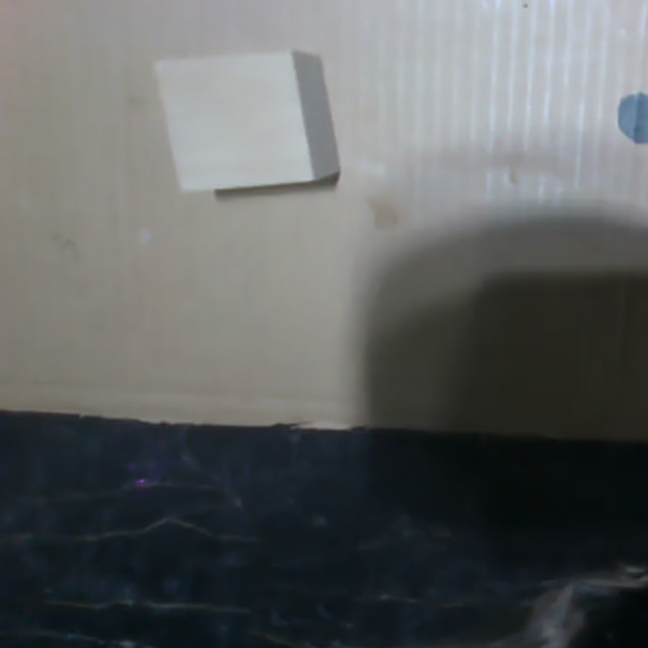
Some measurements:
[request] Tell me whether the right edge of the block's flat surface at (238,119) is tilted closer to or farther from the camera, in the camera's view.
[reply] Closer to the camera
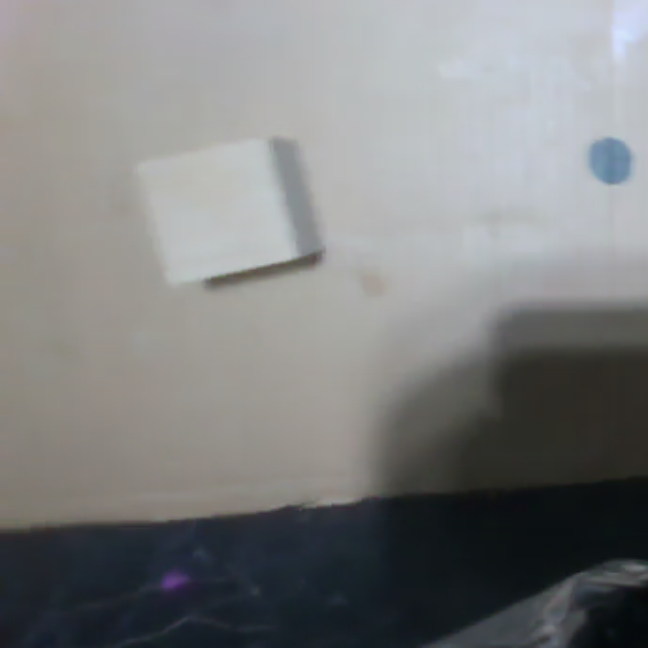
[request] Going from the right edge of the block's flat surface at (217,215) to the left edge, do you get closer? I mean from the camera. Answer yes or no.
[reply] No
